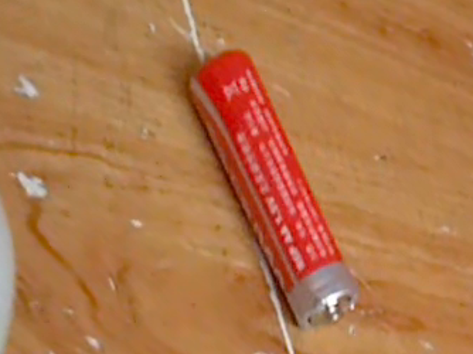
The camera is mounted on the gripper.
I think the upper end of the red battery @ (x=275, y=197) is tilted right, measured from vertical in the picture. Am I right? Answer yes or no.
No.
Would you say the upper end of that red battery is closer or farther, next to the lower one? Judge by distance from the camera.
Farther.
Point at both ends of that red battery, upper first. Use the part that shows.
(x=212, y=58) and (x=332, y=321)
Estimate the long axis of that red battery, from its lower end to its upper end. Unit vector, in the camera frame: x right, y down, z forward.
(-0.43, -0.82, 0.38)
